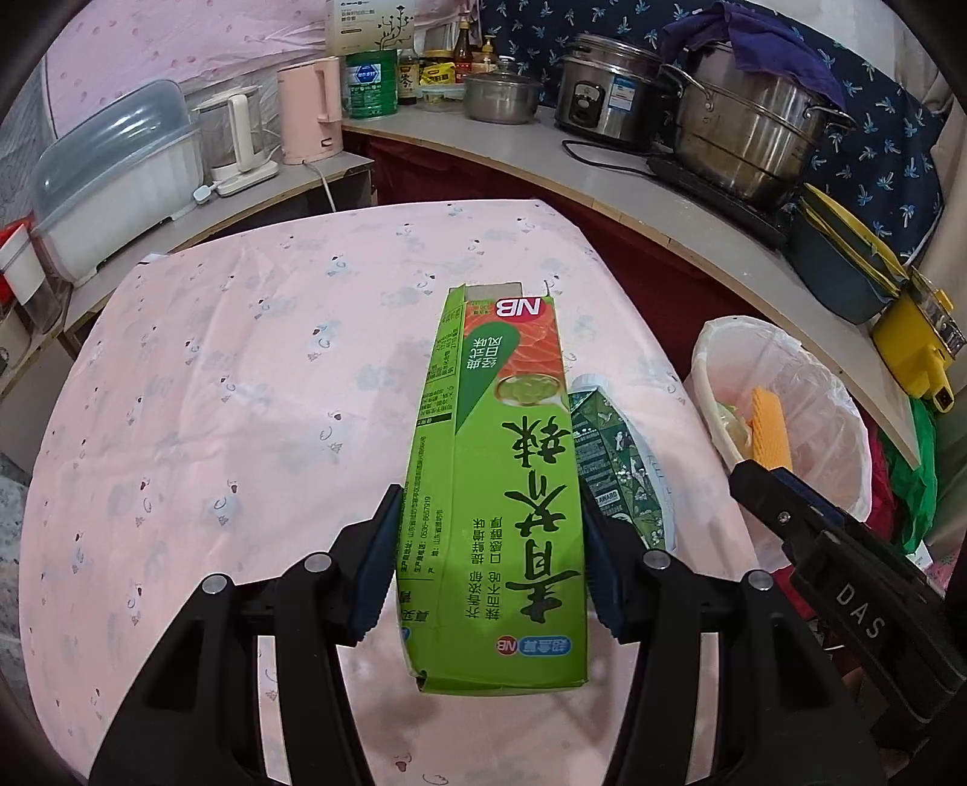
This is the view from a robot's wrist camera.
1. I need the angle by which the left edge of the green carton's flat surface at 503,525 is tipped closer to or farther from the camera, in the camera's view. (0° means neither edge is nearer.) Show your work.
Normal (right, down, forward): x=-0.18, y=-0.61, z=-0.77
Result: 8 deg farther
